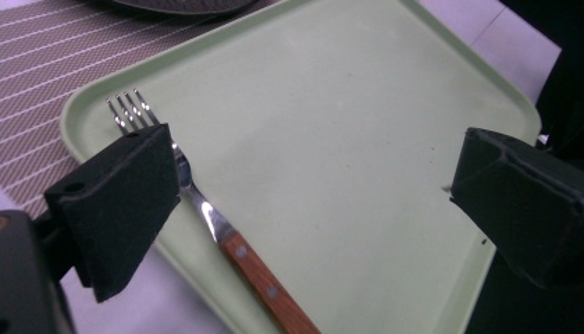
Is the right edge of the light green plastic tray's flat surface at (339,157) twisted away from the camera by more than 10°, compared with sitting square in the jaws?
yes

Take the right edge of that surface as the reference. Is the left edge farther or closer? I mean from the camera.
closer

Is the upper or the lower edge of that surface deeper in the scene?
the upper edge

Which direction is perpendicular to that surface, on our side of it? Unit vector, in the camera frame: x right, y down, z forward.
x=0.32, y=-0.43, z=-0.85

